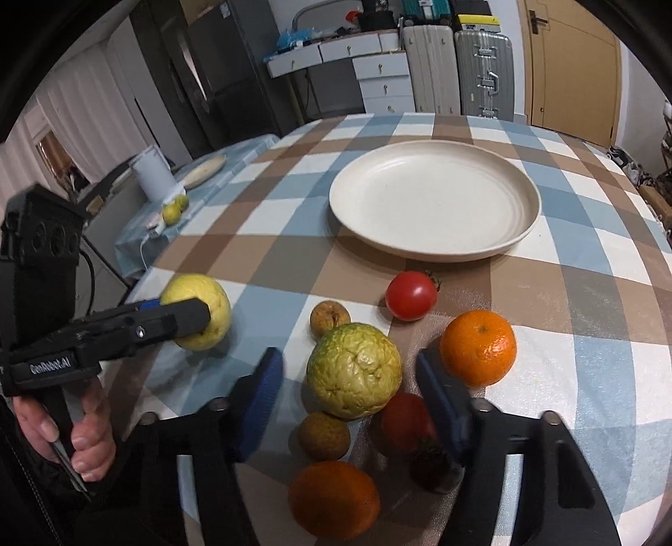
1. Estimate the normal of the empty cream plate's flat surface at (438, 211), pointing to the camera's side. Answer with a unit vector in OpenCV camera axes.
(-0.25, -0.62, -0.74)
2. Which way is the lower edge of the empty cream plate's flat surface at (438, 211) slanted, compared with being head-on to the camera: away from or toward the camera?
Toward.
